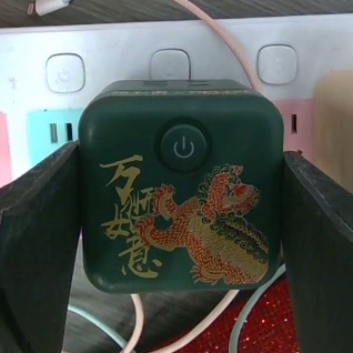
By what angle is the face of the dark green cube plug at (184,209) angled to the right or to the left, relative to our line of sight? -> 2° right
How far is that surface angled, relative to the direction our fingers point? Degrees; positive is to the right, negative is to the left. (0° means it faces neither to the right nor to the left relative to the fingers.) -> 3
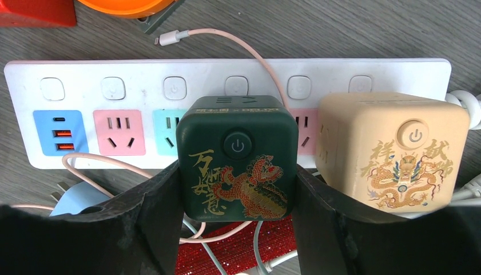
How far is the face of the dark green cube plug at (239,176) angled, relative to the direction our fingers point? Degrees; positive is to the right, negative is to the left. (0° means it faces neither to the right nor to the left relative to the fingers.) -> 1
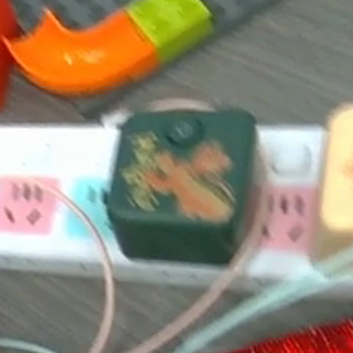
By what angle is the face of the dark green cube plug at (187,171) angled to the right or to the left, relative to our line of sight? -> 5° left
